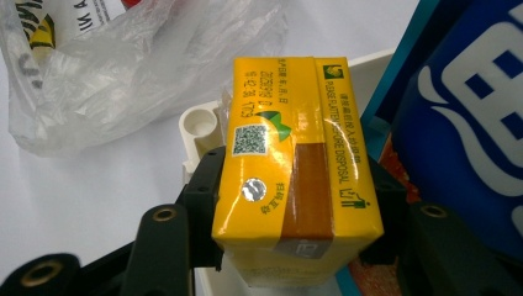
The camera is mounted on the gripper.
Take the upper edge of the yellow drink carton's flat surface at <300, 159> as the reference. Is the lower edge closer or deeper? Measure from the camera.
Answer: closer
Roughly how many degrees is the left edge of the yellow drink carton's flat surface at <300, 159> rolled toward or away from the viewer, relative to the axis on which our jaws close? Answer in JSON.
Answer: {"direction": "away", "degrees": 1}
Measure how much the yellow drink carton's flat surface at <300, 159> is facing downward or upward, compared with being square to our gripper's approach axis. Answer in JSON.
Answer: {"direction": "up", "degrees": 43}
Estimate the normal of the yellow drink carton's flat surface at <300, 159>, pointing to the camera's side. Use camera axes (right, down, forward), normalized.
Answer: (-0.01, -0.43, -0.90)
